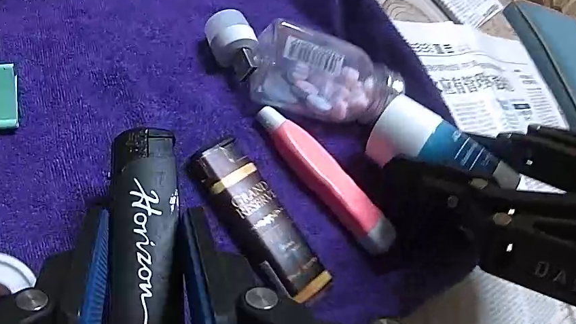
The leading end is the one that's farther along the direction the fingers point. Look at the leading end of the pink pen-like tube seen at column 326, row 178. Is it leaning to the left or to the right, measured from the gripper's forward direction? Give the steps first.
Ends: upper column 262, row 108; lower column 388, row 249
Axis, lower to upper (right, down, forward): x=-0.68, y=-0.73, z=0.01
Fingers: x=-0.33, y=-0.37, z=0.87
Result: To the left
